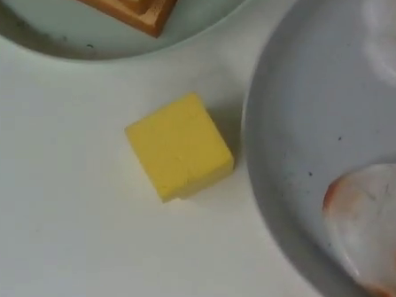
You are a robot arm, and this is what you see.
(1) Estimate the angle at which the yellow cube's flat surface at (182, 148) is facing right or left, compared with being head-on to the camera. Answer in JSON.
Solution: {"direction": "left", "degrees": 2}
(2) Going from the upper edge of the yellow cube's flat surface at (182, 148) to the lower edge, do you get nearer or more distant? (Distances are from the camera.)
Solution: nearer
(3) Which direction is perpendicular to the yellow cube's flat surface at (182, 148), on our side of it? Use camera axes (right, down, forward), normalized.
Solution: x=-0.02, y=-0.18, z=-0.98
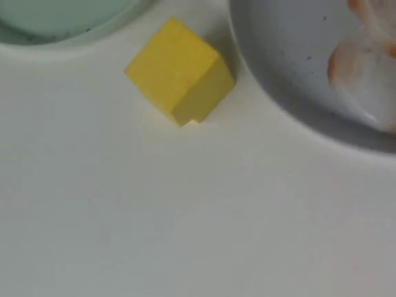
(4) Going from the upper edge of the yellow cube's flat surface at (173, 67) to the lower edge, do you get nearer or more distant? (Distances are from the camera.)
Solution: nearer
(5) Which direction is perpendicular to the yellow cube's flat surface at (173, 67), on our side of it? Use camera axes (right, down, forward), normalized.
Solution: x=-0.25, y=-0.28, z=-0.93
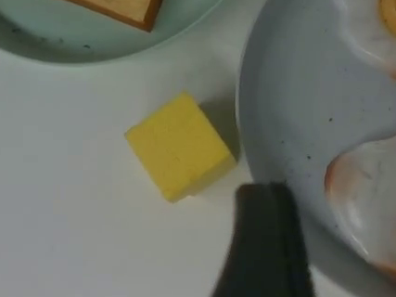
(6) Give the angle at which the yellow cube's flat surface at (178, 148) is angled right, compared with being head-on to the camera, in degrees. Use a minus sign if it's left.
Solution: -8
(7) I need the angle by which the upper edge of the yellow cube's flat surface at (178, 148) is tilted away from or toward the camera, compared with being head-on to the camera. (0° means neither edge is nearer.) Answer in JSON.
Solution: {"direction": "away", "degrees": 8}
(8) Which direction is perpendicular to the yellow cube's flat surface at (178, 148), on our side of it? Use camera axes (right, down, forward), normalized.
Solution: x=-0.12, y=-0.13, z=-0.98
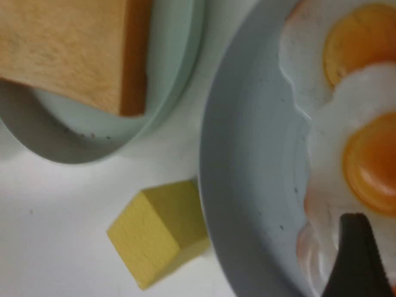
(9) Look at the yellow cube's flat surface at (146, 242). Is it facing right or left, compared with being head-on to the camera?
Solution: left
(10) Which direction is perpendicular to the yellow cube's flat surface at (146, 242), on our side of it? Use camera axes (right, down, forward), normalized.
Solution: x=-0.61, y=0.06, z=-0.79
